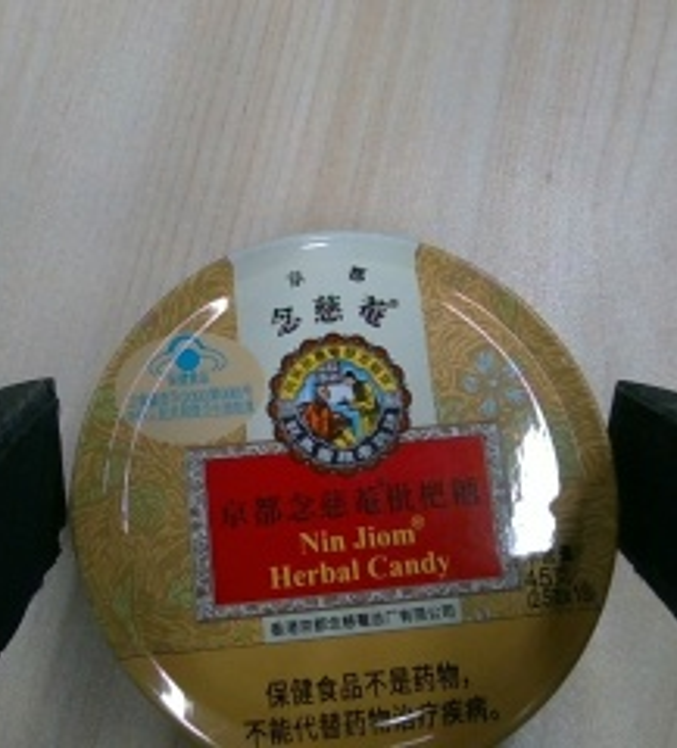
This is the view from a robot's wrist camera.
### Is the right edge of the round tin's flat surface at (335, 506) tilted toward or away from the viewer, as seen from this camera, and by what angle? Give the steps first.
Normal (right, down, forward): (0.12, -0.17, -0.98)
Result: 7 degrees away

